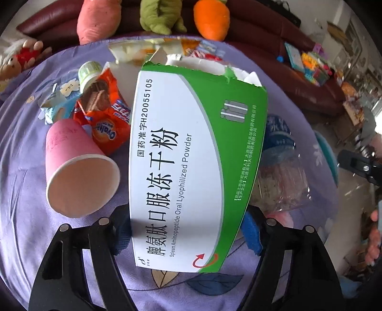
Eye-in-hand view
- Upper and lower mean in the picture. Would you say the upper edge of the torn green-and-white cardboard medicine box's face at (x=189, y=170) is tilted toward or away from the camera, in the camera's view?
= Toward the camera
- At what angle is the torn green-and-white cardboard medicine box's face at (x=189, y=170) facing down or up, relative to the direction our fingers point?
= Up by 3 degrees
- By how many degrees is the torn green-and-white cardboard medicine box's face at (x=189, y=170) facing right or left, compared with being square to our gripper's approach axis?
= Right by 3 degrees
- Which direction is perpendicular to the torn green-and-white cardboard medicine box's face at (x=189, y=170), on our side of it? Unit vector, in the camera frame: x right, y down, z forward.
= [0.09, 0.21, -0.97]
